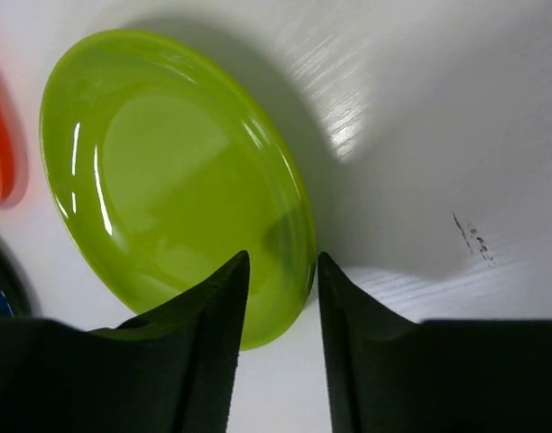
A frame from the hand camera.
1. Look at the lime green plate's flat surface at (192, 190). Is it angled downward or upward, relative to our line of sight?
down
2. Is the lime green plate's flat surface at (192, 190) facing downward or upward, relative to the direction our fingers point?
up
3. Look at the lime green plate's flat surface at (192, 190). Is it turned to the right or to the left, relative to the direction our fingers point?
left
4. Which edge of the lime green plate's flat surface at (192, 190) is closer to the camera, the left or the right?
right
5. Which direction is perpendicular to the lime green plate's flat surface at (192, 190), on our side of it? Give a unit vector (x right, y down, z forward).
(-0.47, 0.41, -0.78)
